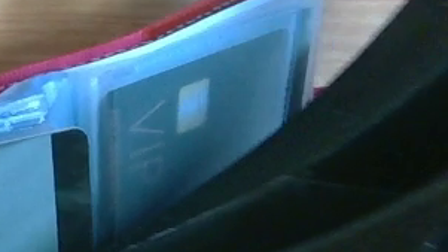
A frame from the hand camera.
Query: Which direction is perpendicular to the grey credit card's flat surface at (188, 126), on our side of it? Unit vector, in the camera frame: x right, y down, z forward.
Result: (0.64, 0.18, -0.74)
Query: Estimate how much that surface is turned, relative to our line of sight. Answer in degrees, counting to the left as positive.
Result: -39
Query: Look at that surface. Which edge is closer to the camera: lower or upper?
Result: the upper edge
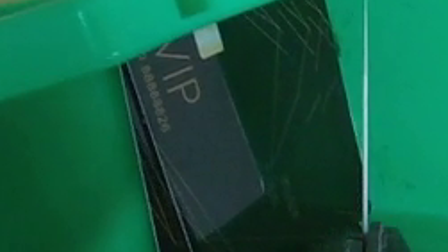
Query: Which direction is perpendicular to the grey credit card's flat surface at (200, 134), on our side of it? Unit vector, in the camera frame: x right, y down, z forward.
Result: (0.67, 0.01, -0.75)
